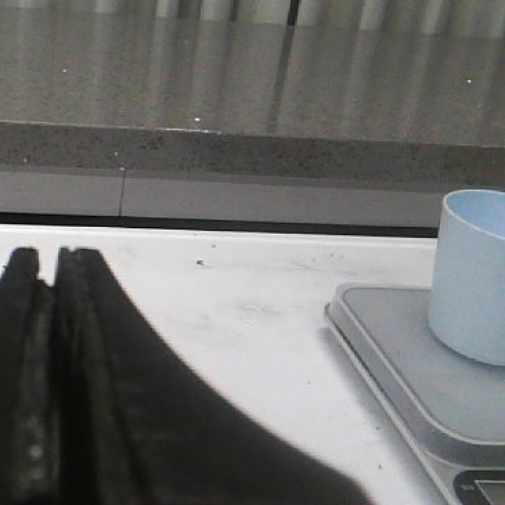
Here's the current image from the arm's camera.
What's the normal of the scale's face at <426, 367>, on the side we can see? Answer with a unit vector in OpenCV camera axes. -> (0.16, -0.87, -0.46)
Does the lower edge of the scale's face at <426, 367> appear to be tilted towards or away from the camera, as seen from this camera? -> Towards
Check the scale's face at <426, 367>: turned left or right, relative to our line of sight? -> Right
